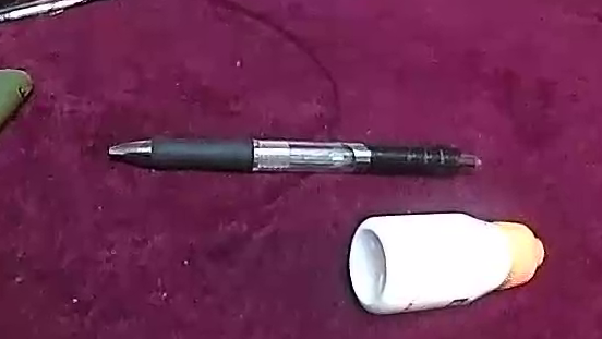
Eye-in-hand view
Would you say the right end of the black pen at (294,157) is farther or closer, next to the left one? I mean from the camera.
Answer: Farther.
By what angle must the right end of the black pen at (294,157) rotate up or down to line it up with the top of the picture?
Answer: Turn it up by 1 deg.
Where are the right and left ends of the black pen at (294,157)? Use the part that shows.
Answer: (478,163) and (108,154)
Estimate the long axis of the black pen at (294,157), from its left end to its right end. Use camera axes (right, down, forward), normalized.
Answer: (0.98, 0.01, 0.20)
